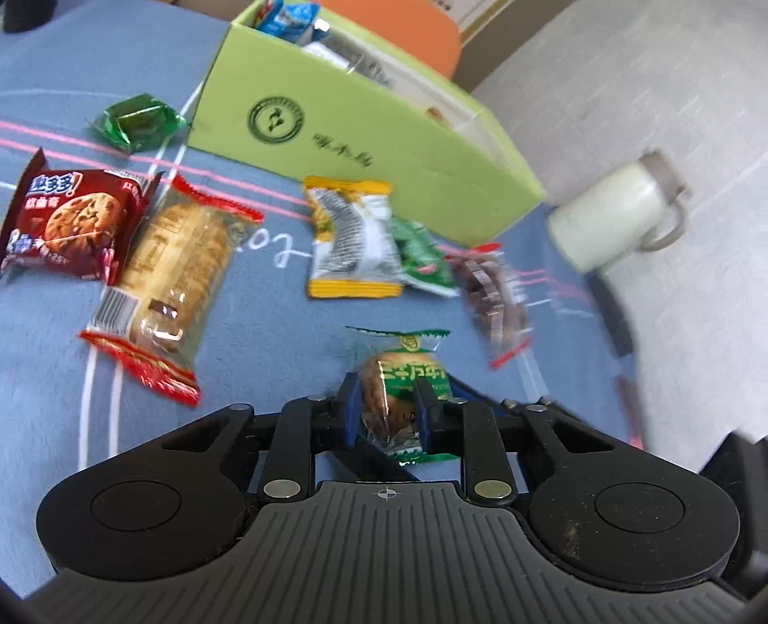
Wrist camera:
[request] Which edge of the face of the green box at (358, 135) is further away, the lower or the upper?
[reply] lower
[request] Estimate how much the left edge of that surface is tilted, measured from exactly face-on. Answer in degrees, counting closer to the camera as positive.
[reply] 6
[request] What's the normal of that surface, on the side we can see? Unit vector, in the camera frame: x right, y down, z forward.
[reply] (0.14, 0.87, -0.48)
